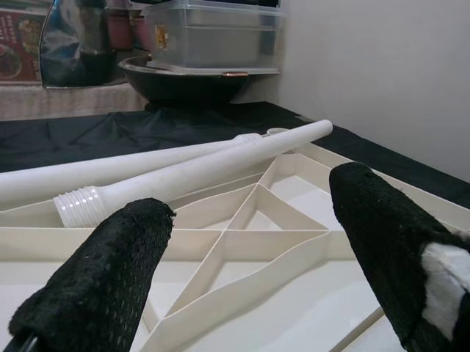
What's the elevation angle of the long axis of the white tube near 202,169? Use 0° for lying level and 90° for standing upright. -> 1°
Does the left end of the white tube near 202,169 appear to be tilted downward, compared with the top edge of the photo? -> Yes
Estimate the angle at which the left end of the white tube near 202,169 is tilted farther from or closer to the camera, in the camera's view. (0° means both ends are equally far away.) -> 42° closer to the camera
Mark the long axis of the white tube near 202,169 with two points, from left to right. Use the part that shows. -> 60,218 and 332,126
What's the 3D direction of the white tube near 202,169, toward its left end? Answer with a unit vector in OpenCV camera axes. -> x=-0.73, y=0.28, z=-0.62
